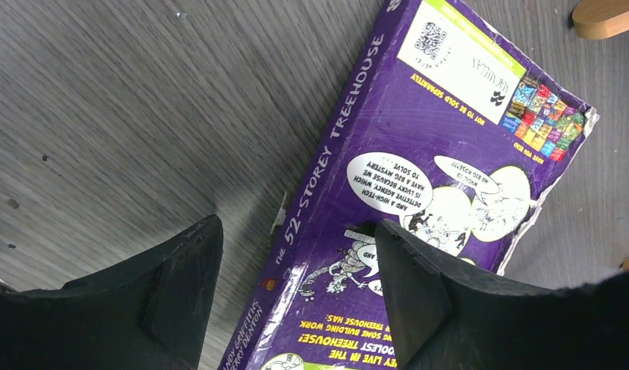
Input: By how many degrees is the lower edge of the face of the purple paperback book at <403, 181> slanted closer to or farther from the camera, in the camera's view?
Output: Farther by 19 degrees.
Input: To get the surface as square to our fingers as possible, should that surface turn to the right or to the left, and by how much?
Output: Turn it left by 24 degrees.
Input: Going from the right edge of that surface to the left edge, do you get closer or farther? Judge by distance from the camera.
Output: Closer.
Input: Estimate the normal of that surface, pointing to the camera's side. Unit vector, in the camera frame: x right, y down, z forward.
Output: x=0.38, y=0.27, z=-0.89
